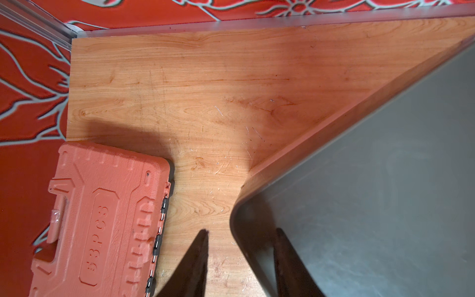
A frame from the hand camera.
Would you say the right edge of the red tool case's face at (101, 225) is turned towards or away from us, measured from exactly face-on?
towards
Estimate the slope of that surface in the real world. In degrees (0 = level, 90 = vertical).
0°
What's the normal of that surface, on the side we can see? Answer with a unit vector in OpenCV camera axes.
(-0.10, -0.02, -0.99)
